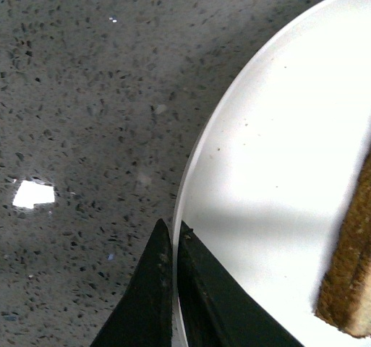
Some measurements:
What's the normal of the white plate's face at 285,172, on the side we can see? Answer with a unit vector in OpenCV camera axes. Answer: x=0.38, y=0.12, z=-0.92
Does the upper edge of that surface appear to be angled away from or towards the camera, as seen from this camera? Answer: towards the camera
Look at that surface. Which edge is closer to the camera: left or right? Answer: the left edge
